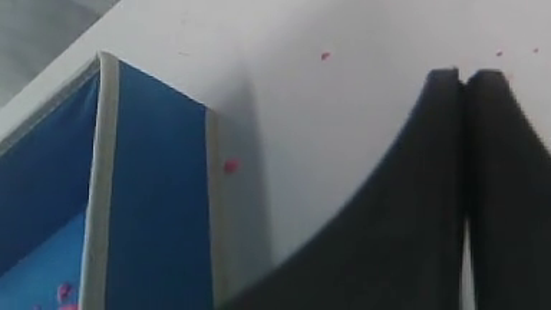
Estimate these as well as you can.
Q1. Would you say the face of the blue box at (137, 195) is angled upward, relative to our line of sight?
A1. yes

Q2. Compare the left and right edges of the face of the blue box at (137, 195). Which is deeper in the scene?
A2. the right edge

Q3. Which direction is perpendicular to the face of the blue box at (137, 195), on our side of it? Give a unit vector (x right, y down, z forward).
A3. x=0.77, y=-0.49, z=-0.41

